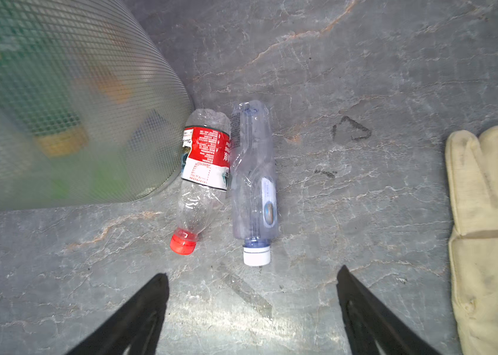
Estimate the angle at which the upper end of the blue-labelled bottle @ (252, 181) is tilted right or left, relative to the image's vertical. left by 3°
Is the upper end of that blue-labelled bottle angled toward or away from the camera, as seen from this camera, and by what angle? away from the camera by 5°
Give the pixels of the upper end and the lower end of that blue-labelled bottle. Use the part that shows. (248, 100) and (257, 265)
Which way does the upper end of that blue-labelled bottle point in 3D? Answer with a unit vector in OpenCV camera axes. [-0.05, -0.99, 0.10]
